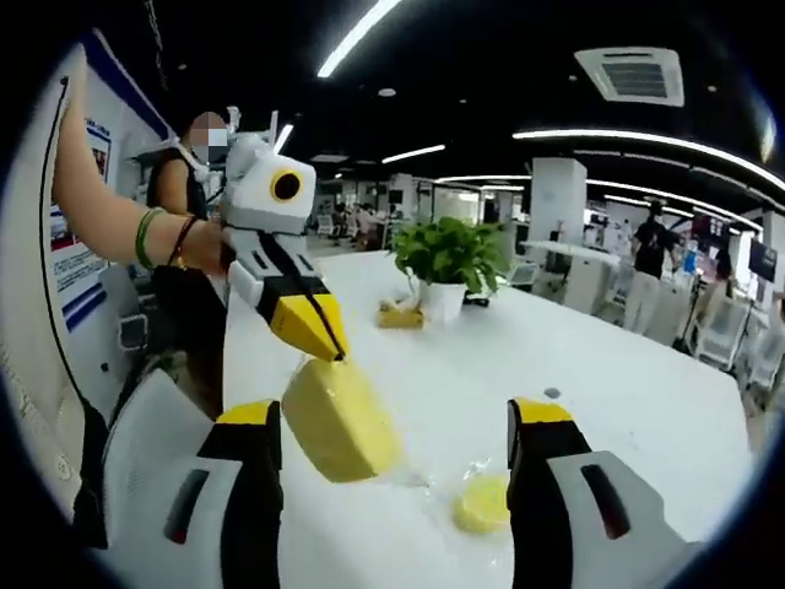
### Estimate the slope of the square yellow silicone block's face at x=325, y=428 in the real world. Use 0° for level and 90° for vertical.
71 degrees

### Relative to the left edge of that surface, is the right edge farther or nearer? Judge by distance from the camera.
Nearer

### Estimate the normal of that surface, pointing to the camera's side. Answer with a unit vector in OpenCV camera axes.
x=-0.50, y=-0.04, z=-0.86

